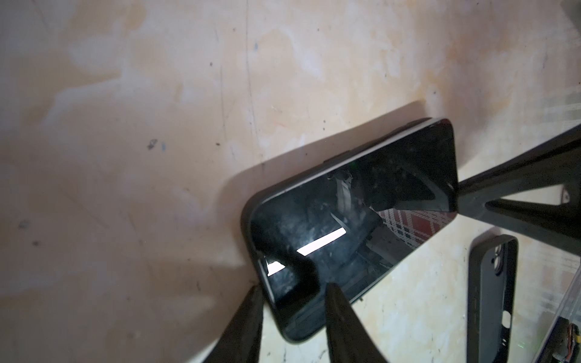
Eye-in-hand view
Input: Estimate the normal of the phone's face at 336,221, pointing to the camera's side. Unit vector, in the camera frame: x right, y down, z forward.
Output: (0.39, 0.10, -0.92)
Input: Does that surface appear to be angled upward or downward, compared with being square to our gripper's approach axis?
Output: up
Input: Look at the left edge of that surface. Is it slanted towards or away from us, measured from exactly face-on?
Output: towards
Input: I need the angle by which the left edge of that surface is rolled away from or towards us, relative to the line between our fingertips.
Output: 23° towards
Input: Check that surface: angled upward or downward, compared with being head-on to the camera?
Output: down
